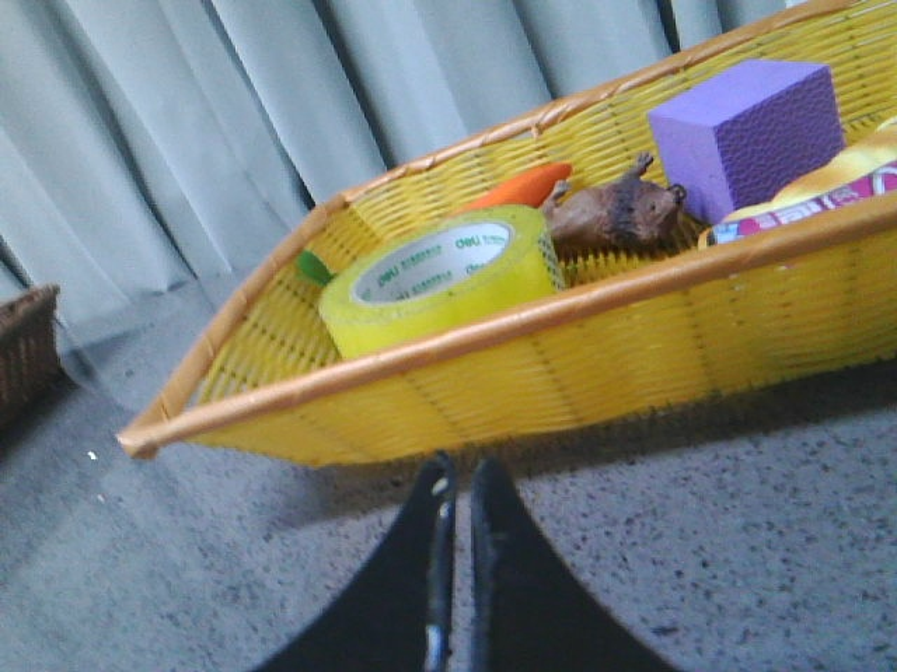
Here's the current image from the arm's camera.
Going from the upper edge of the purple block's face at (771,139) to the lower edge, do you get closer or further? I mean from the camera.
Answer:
further
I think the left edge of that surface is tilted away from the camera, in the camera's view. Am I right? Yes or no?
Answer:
no
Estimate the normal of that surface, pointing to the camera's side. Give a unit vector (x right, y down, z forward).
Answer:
[0.20, 0.41, -0.89]
